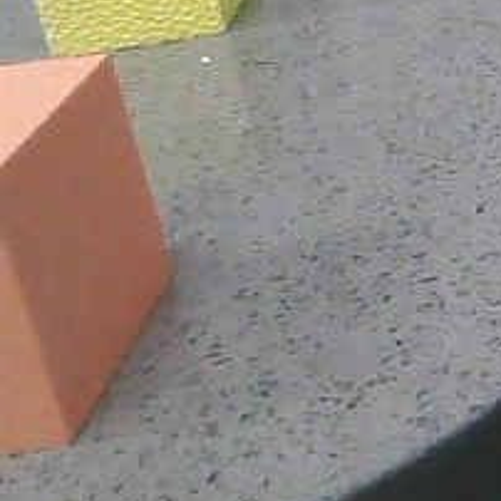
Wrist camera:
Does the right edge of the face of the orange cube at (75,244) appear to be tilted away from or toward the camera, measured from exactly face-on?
Away
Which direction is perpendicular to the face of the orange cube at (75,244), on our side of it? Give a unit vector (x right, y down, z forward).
(0.93, -0.07, -0.35)
